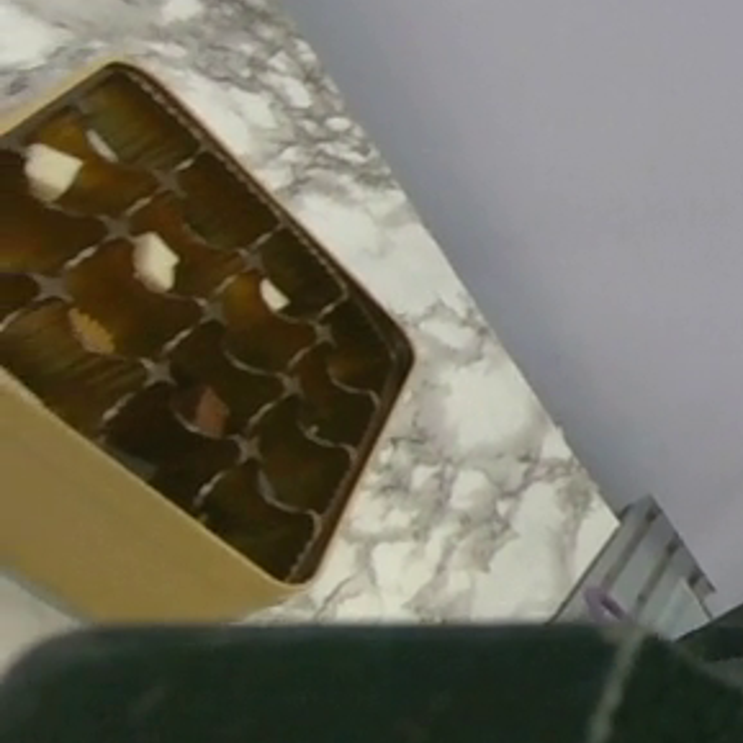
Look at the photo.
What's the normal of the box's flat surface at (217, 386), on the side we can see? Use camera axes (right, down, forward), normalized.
x=0.74, y=-0.42, z=-0.53

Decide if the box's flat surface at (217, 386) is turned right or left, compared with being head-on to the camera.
Right

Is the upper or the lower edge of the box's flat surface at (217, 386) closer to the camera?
The lower edge

